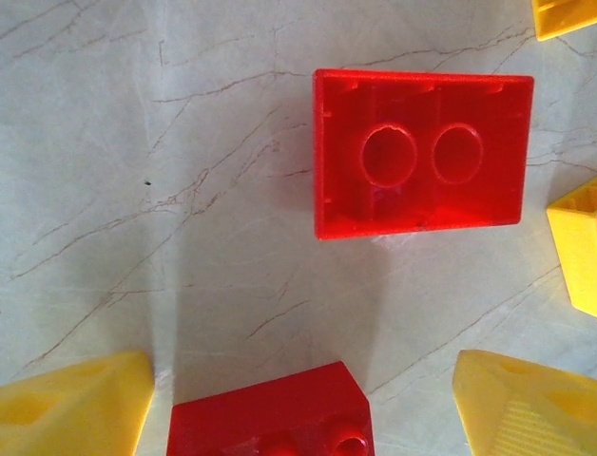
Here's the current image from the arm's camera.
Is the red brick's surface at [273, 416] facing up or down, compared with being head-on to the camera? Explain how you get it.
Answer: Normal (right, down, forward): (-0.13, -0.96, -0.23)
Result: up
